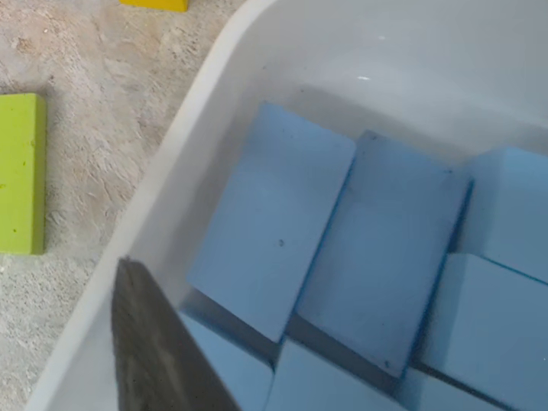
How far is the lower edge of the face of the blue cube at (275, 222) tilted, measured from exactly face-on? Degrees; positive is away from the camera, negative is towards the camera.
-4

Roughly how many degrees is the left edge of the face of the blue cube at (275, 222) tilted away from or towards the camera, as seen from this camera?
Towards the camera by 3 degrees.

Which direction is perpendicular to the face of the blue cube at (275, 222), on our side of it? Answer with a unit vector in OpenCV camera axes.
x=0.06, y=-0.09, z=-0.99

